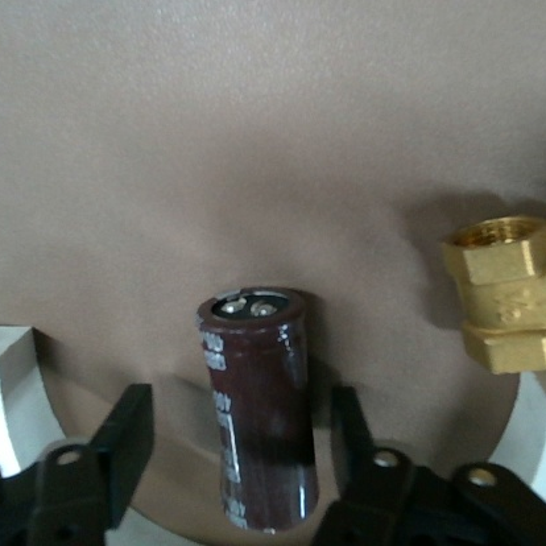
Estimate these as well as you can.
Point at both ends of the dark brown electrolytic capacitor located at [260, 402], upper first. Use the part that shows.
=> [245, 289] and [277, 531]
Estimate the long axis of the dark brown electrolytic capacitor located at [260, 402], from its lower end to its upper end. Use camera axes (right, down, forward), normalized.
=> [-0.12, -0.96, -0.25]
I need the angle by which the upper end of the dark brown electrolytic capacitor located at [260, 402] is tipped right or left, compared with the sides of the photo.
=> 8 degrees left.
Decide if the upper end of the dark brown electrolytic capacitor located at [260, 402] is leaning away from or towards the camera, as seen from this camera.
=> Towards the camera.
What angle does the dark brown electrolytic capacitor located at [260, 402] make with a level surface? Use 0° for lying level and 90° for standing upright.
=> 3 degrees.
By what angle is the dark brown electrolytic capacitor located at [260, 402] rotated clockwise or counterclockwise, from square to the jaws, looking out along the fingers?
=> 6 degrees counterclockwise.
